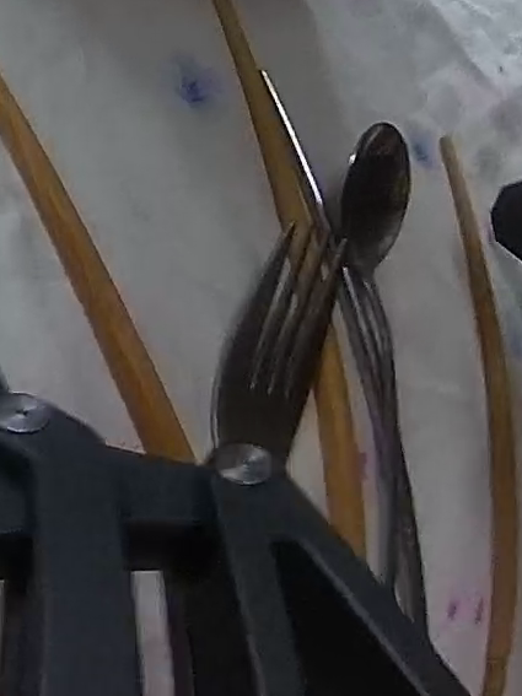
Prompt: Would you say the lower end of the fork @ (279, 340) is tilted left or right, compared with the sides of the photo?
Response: left

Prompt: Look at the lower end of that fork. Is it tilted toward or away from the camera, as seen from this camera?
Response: toward

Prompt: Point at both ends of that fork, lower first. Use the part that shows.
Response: (237, 453) and (313, 224)

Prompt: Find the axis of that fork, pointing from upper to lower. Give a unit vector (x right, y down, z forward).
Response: x=-0.28, y=0.86, z=-0.44

